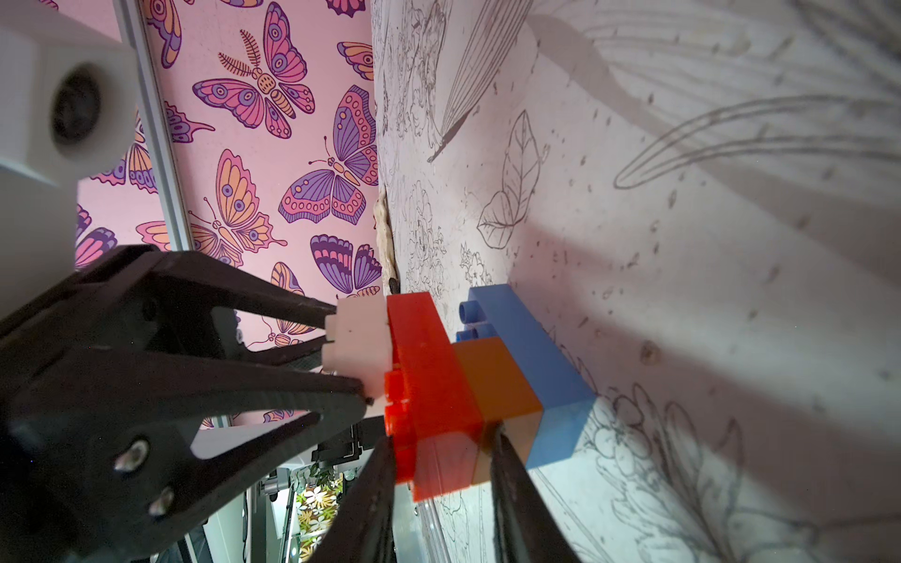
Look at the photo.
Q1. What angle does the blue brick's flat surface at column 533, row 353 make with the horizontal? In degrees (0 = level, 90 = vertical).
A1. 89 deg.

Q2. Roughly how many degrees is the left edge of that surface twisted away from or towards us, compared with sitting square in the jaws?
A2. 4 deg towards.

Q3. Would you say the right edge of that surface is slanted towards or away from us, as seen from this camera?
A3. Away.

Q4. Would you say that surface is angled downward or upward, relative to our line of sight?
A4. Up.

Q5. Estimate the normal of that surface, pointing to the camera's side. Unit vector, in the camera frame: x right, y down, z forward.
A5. [0.08, -0.85, -0.53]

